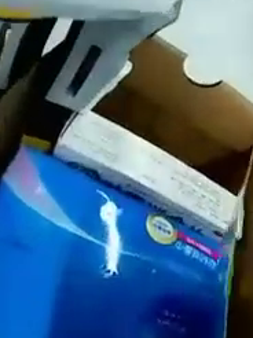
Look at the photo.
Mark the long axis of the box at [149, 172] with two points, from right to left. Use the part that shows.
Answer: [233, 222] and [65, 127]
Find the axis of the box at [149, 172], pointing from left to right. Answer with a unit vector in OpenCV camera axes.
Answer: [0.86, 0.49, 0.14]
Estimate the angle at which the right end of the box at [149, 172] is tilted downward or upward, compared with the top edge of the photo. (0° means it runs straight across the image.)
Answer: down by 29°
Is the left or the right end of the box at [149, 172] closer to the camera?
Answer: left
